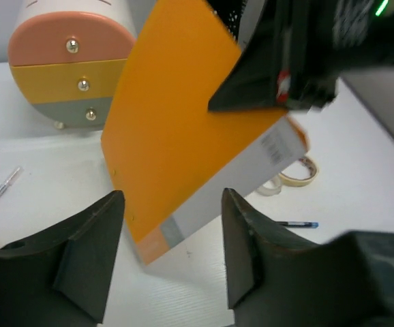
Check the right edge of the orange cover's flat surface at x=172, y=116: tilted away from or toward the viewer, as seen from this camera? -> Toward the viewer
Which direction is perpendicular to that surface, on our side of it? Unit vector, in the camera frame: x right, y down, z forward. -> [-0.67, 0.08, -0.74]
